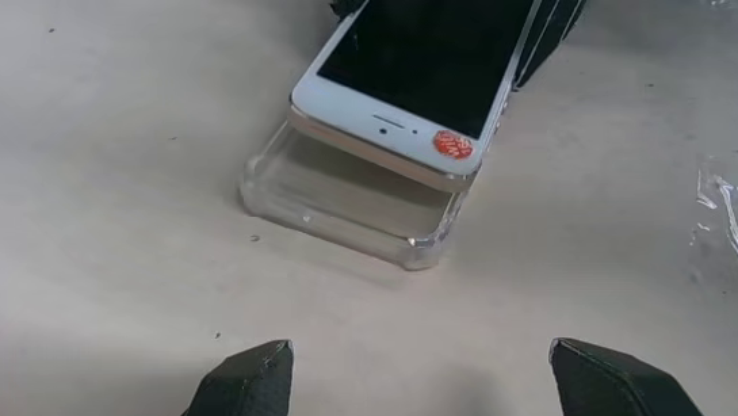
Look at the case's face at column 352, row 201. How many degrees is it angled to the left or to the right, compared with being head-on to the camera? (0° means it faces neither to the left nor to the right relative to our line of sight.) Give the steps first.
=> Normal (right, down, forward): [0.07, -0.65, -0.76]
Result: 3° to the right
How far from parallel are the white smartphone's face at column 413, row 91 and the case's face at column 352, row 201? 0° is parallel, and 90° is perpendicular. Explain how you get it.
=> Normal (right, down, forward): [0.09, -0.64, -0.77]
Other normal: [0.07, -0.65, -0.76]
Result: 2°
